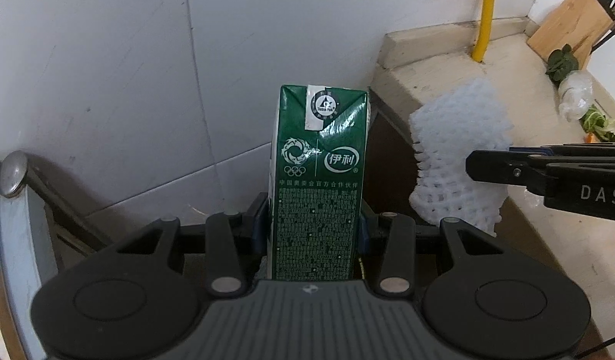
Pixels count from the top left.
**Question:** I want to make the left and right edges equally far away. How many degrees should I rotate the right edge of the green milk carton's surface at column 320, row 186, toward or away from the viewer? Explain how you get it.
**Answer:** Normal (right, down, forward): [0.03, 0.12, -0.99]
Result: Turn it 4° toward the viewer

